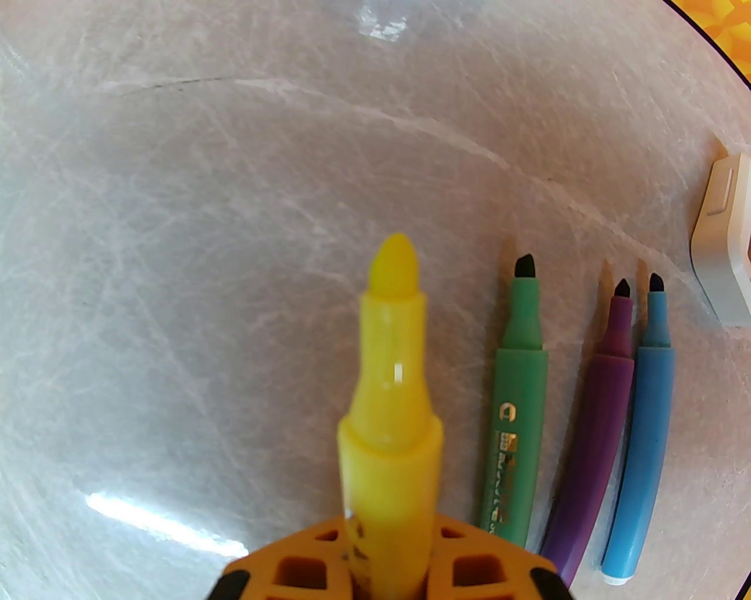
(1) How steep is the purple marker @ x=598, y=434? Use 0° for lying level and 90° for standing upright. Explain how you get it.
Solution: Ends: upper x=625, y=279; lower x=545, y=579
Axis, lower to upper (right, down, forward): (0.25, -0.96, 0.15)
Up: (0.16, -0.07, -0.98)
Result: 2 degrees
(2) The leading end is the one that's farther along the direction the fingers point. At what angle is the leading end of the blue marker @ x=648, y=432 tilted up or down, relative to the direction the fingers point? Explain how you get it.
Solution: Ends: upper x=655, y=273; lower x=610, y=584
Axis, lower to upper (right, down, forward): (0.08, -0.99, 0.14)
Fingers: (0.01, -0.41, 0.91)
Result: up by 58 degrees
